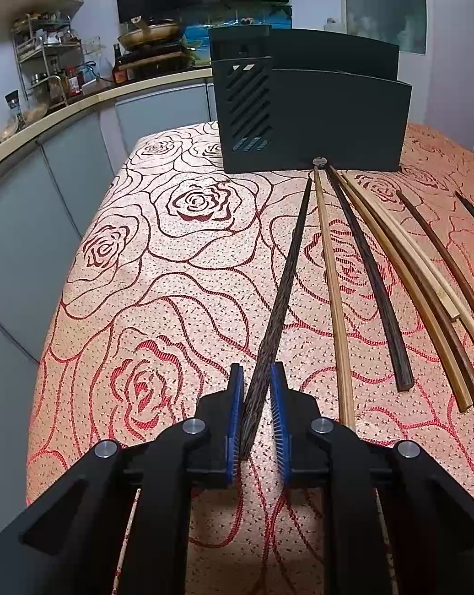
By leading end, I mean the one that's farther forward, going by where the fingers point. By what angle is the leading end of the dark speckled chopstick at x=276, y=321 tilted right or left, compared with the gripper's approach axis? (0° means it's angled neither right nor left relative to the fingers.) right by 18°
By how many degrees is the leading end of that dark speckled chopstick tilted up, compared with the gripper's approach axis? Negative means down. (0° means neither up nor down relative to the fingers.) 36
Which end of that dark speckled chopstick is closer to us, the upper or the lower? lower
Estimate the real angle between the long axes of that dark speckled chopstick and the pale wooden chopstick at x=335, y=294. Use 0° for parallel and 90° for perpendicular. 9°
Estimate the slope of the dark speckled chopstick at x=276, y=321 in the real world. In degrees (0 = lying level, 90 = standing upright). 0°
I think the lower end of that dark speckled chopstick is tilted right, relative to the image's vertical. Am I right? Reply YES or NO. NO
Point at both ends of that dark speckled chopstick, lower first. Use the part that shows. x=237, y=463 and x=310, y=178
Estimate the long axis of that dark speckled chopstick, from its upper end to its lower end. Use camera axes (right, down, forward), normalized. x=-0.29, y=0.74, z=-0.61
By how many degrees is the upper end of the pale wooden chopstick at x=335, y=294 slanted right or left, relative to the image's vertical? left by 7°
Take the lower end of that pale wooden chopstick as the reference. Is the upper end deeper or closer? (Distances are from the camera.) deeper
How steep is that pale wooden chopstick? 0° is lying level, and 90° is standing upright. 1°
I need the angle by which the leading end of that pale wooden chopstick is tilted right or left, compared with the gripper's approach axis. right by 7°
